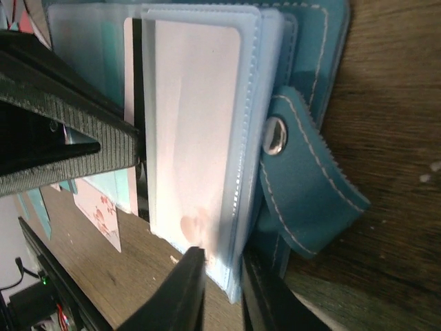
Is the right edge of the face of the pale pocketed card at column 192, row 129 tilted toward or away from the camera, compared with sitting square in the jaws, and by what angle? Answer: Toward by 43°
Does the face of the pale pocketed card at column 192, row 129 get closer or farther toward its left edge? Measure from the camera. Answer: Farther
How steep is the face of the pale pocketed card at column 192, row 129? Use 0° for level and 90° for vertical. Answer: 1°
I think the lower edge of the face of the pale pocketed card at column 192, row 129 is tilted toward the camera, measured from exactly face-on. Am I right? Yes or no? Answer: No
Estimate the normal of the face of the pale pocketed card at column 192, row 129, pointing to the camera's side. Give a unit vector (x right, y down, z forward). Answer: x=-0.68, y=0.26, z=-0.68
